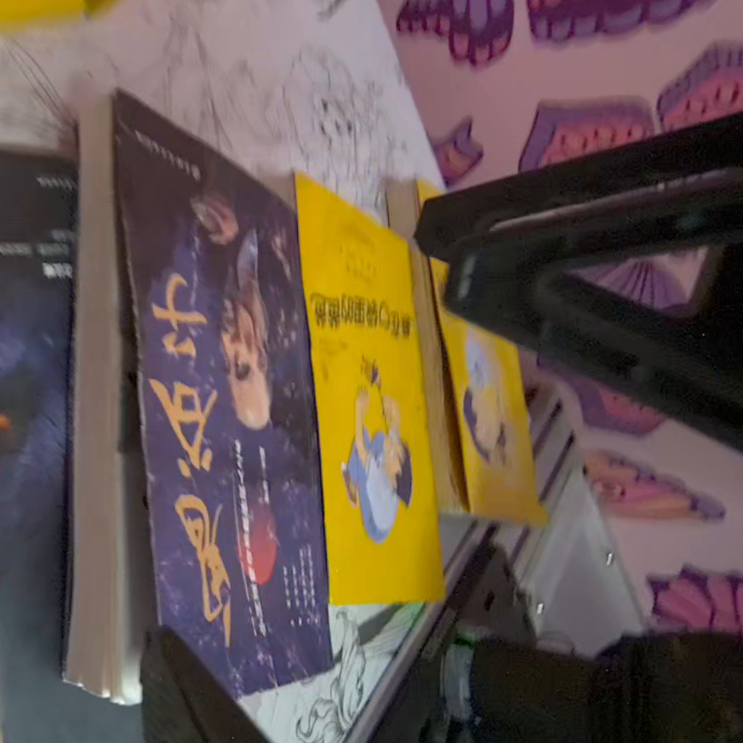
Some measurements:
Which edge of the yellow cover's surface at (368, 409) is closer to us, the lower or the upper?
Lower.
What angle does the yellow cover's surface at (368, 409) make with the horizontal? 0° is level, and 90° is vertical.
4 deg.
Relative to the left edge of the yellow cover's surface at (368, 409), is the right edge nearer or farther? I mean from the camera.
Farther.
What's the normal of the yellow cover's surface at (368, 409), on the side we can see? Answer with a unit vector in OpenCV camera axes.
(0.92, -0.13, -0.38)
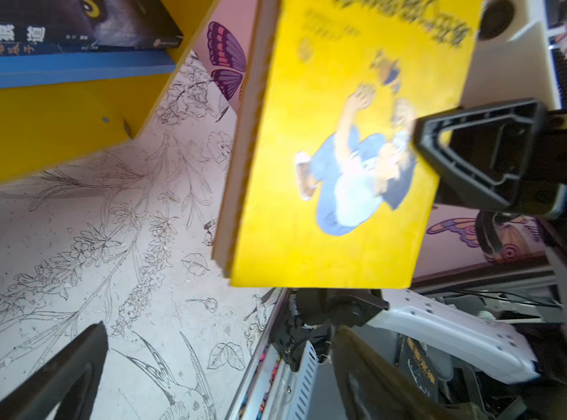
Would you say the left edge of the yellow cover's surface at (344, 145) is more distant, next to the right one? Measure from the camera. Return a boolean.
False
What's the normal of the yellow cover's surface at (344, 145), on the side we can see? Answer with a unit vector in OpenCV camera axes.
(0.53, 0.18, -0.83)
